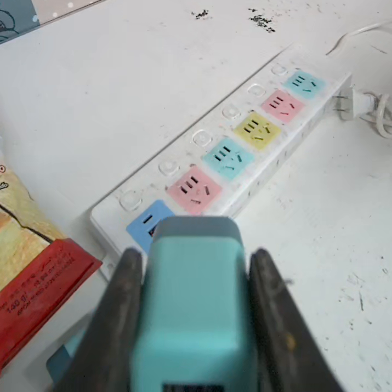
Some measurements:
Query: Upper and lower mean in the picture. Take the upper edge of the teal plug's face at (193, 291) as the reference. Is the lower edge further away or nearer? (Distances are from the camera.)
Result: nearer
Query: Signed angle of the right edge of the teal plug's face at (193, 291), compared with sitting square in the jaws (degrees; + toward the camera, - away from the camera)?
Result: 5
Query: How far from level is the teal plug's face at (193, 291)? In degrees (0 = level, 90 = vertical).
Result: 23°
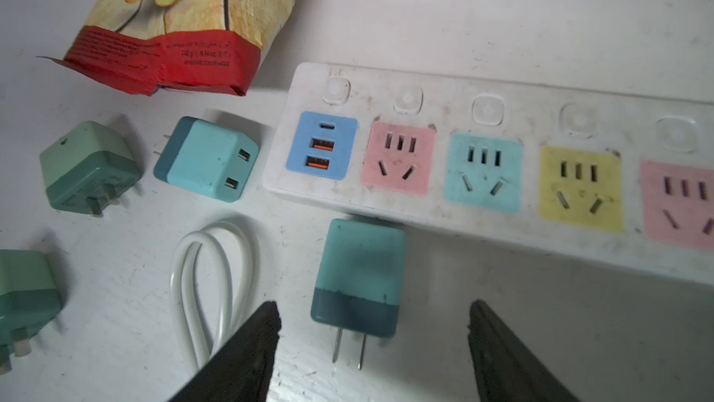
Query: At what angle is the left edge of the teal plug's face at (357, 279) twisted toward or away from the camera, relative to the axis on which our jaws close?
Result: away by 6°
